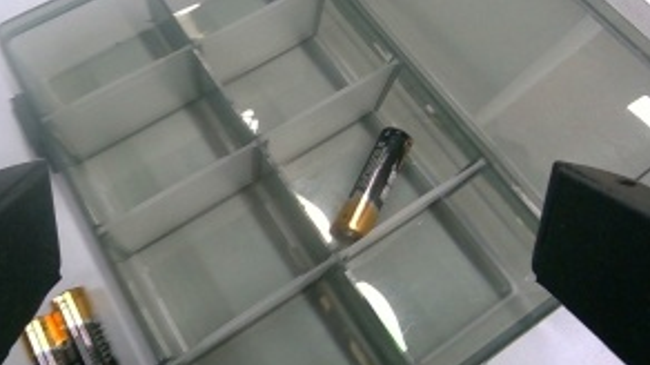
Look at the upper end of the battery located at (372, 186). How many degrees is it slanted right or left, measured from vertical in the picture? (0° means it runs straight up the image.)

right by 26°

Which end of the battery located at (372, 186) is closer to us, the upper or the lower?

lower

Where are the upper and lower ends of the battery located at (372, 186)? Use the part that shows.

(400, 129) and (345, 242)

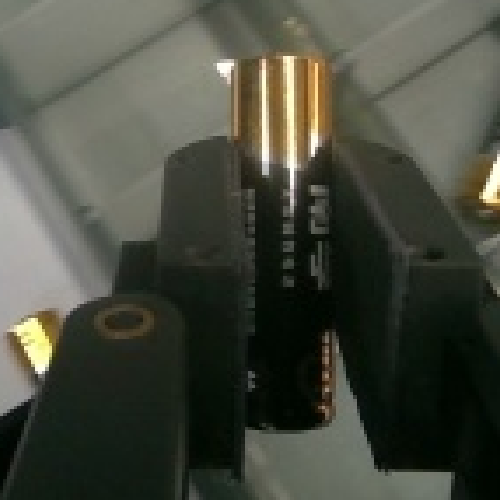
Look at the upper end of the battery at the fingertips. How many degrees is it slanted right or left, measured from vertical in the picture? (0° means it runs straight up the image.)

left by 2°

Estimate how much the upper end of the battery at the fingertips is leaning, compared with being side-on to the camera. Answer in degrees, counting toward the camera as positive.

-7

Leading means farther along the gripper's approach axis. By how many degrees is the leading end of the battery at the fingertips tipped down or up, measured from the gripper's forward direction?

up by 60°

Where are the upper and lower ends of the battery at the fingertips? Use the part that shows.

(281, 56) and (292, 428)

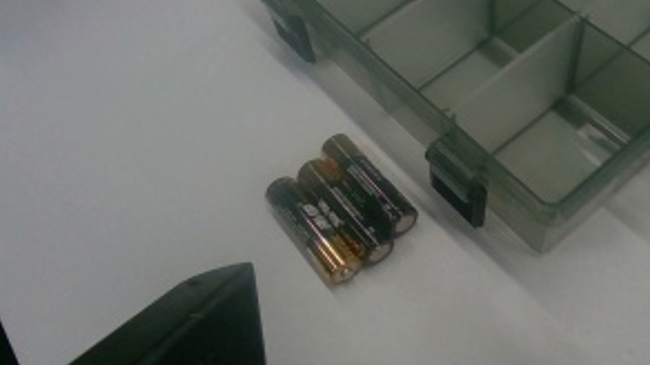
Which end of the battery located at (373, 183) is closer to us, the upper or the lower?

lower

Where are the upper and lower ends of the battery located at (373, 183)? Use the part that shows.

(329, 139) and (414, 224)

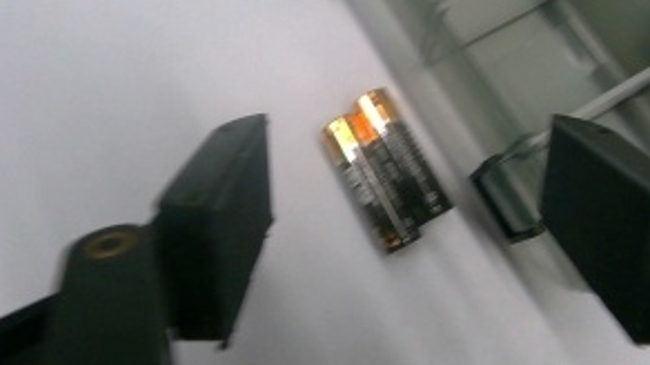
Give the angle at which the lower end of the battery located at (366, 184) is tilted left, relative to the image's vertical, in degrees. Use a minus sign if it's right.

-33

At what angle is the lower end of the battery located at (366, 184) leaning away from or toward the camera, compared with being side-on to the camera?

toward by 12°

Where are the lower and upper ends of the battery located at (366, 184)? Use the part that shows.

(406, 245) and (326, 123)

